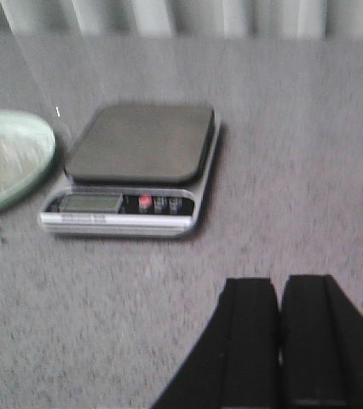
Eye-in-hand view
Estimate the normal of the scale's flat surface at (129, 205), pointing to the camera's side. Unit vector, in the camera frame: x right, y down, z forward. [-0.17, -0.62, -0.76]
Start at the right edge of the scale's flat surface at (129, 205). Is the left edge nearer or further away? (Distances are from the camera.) Further away
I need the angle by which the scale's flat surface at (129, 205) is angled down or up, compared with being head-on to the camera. Up by 40°
